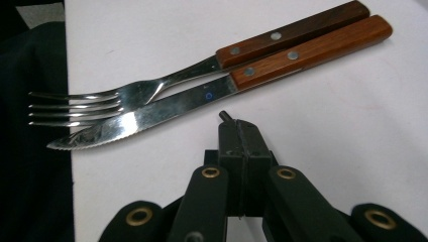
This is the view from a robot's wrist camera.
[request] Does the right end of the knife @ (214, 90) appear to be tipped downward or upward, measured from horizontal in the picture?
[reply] up
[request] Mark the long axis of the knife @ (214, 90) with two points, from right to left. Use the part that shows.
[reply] (390, 24) and (51, 153)
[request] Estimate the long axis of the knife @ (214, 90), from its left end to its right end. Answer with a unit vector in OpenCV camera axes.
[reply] x=0.93, y=-0.36, z=0.04
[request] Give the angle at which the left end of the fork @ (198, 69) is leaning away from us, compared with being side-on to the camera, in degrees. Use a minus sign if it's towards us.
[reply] -4
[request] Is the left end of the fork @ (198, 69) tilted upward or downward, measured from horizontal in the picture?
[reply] down
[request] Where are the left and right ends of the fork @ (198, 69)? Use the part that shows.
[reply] (34, 132) and (368, 6)
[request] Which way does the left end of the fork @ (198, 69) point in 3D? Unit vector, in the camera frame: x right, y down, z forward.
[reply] x=-0.93, y=0.36, z=-0.02
